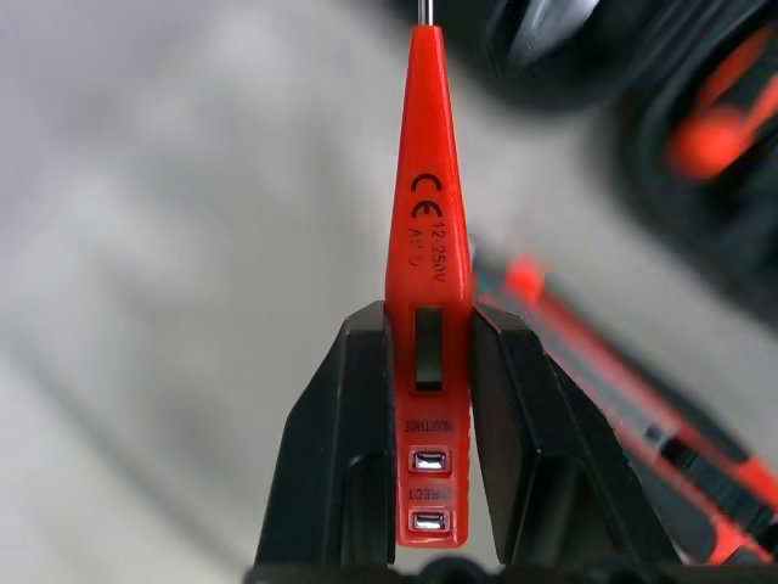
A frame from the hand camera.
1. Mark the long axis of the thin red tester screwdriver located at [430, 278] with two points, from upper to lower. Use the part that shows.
[426, 0] and [433, 547]
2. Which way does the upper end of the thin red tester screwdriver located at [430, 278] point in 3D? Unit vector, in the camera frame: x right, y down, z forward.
(-0.02, -0.99, -0.10)
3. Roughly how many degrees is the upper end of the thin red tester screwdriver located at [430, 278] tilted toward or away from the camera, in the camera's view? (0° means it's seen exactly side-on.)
toward by 6°
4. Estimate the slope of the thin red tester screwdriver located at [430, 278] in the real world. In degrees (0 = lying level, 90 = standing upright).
10°
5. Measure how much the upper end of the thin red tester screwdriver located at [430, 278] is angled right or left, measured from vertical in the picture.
left by 1°
